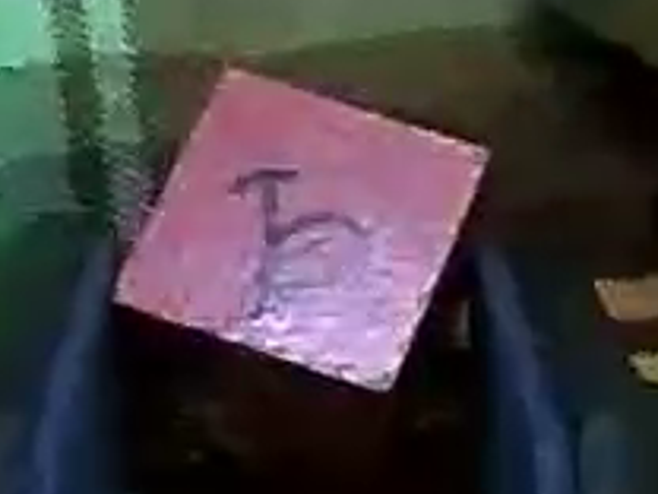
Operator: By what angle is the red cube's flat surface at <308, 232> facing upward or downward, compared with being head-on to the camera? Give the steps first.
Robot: Normal (right, down, forward): [0.10, -0.56, -0.82]
Result: Up by 34 degrees.
